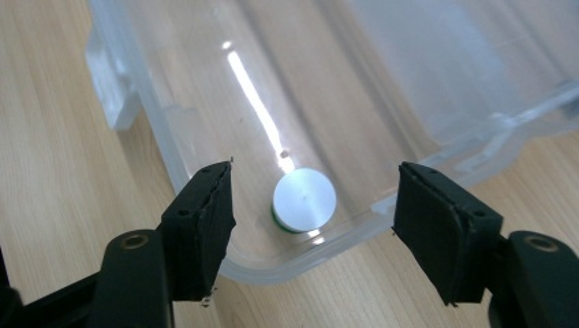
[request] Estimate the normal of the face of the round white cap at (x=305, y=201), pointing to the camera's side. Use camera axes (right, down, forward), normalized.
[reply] x=-0.03, y=-0.26, z=-0.97
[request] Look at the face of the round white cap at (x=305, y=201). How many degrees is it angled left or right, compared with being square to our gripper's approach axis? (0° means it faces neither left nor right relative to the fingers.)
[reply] left by 3°
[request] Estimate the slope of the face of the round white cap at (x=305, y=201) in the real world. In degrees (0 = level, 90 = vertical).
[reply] 7°
